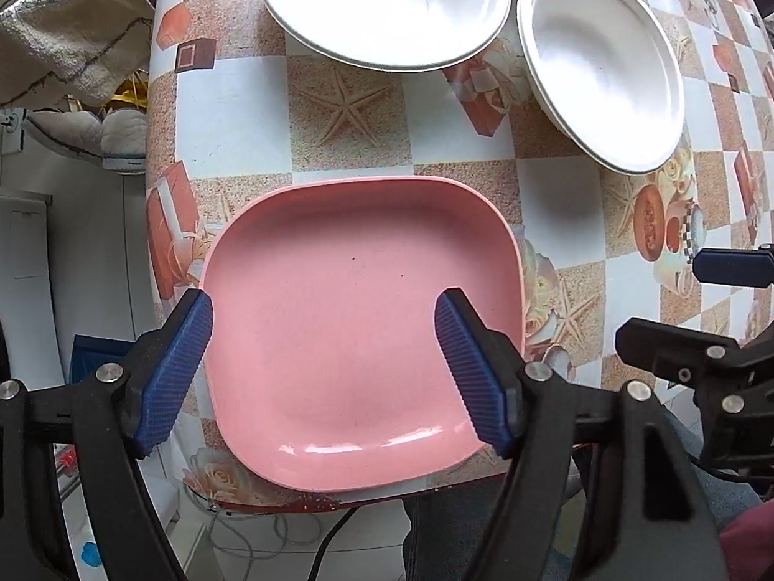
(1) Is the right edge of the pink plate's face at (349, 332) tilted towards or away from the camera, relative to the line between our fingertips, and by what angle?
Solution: 1 degree away from the camera
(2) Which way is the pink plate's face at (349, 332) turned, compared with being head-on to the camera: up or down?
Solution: down
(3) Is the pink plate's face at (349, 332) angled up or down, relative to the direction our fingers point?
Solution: up
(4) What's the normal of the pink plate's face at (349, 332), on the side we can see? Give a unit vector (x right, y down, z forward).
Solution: x=0.19, y=0.15, z=-0.97
